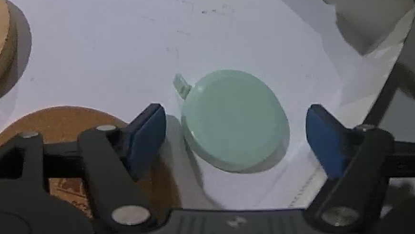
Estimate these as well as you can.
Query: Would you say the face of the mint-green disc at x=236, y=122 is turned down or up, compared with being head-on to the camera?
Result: Up
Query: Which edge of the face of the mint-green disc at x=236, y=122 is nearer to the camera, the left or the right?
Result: The left edge
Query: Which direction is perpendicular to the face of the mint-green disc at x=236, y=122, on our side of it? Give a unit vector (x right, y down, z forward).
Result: x=0.17, y=-0.28, z=-0.94
